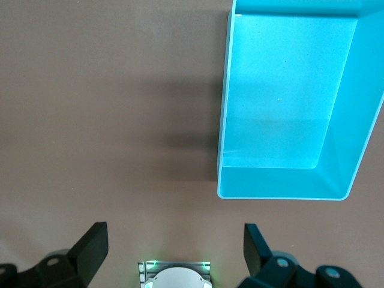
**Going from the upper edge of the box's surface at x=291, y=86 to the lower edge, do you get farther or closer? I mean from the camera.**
Farther

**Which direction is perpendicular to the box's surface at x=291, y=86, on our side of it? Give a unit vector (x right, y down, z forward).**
(-0.01, 0.40, -0.92)

